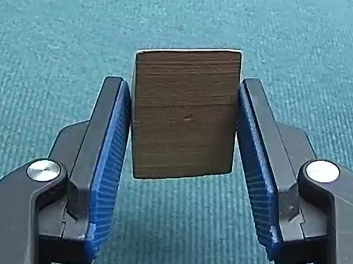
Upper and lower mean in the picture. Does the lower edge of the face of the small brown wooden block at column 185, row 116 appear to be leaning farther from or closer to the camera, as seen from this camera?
farther from the camera
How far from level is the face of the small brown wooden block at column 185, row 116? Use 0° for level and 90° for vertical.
52 degrees
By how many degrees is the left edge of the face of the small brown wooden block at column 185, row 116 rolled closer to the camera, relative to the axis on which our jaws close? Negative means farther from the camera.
4
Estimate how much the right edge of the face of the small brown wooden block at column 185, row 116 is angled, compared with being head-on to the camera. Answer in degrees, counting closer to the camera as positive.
-6
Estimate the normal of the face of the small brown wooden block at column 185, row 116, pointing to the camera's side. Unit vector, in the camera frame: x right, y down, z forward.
x=0.08, y=0.41, z=-0.91
